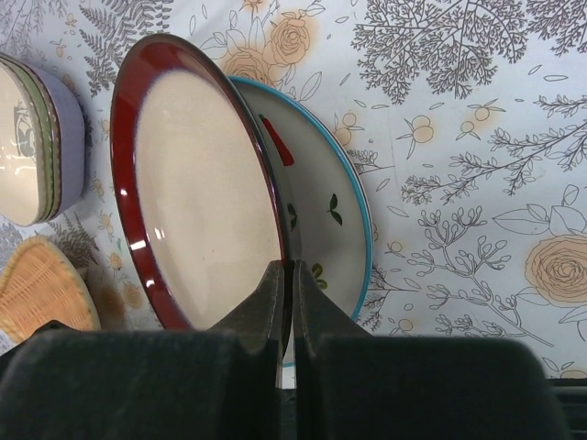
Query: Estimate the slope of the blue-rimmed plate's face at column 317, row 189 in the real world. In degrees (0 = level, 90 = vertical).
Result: 4°.
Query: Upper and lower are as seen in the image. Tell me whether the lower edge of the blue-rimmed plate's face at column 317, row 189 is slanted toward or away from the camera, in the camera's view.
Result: Away from the camera.
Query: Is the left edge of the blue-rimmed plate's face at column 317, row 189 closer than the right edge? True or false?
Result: False.
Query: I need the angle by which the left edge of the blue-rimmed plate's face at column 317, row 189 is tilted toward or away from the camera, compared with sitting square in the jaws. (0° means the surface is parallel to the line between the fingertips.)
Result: Away from the camera by 25°.
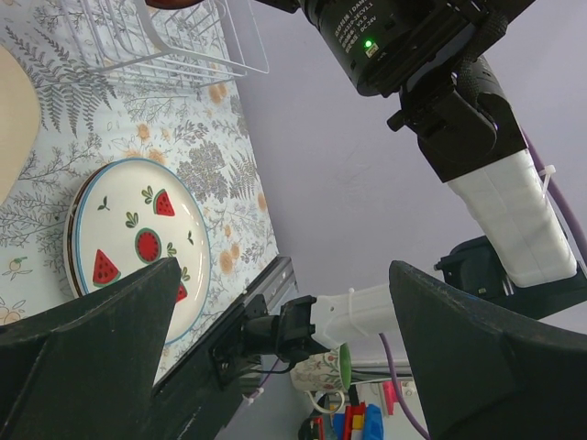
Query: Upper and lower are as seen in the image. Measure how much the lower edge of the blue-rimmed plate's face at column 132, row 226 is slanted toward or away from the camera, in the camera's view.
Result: Toward the camera by 13°.
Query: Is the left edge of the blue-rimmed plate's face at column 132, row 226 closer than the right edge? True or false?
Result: True.
